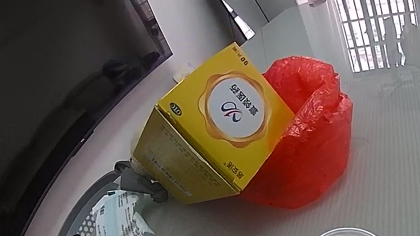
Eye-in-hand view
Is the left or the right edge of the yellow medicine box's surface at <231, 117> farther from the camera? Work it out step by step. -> Normal (right, down, forward): (0.29, -0.30, -0.91)
Result: The right edge
